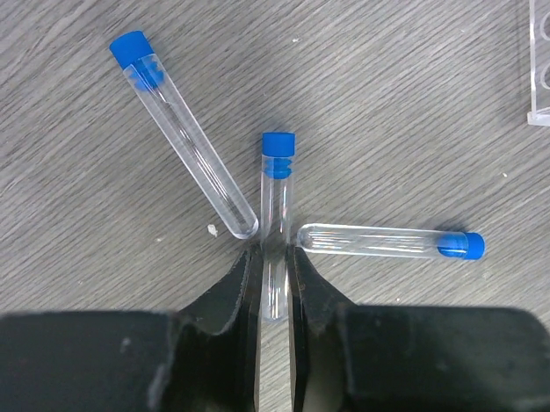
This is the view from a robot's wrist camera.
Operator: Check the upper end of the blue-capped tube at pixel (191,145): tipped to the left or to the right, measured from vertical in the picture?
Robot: left
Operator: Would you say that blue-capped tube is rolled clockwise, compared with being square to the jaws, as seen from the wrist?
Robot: no
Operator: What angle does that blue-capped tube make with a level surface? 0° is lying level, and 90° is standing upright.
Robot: 2 deg
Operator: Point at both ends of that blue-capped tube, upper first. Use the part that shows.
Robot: (122,35) and (249,237)
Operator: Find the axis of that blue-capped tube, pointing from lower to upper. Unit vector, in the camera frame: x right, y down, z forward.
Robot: x=-0.47, y=-0.82, z=-0.33
